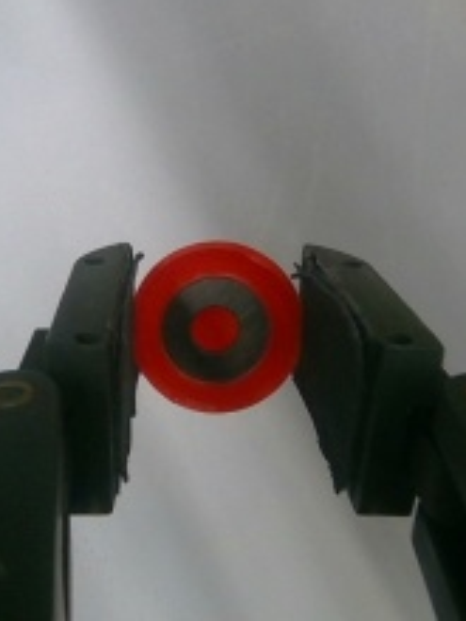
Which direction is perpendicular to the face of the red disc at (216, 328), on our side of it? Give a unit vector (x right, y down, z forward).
(0.08, 0.21, -0.97)
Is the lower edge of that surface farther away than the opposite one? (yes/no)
yes
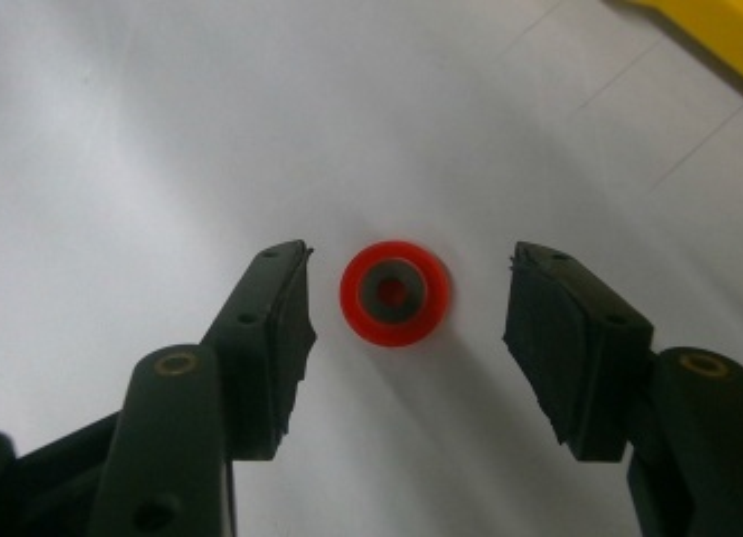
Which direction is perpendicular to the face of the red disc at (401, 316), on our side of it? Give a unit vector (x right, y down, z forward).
(-0.07, -0.22, -0.97)
